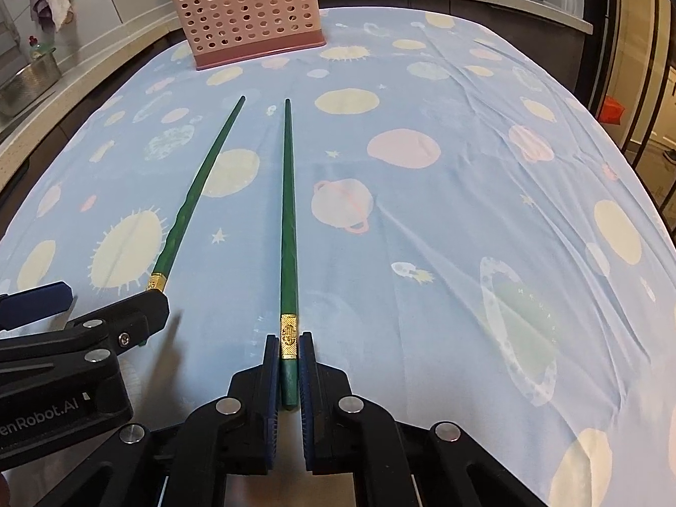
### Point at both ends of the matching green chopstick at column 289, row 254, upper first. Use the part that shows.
column 287, row 99 and column 290, row 409

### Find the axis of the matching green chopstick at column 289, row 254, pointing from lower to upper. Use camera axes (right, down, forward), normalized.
[-0.10, -0.79, 0.60]

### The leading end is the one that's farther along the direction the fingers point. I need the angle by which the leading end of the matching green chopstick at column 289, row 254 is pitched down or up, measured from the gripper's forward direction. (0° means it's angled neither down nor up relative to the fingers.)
up by 40 degrees

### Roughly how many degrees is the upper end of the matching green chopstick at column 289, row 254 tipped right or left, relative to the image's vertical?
0 degrees

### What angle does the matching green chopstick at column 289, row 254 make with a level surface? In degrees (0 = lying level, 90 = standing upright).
2 degrees

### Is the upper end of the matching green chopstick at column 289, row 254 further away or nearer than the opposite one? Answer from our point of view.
further away

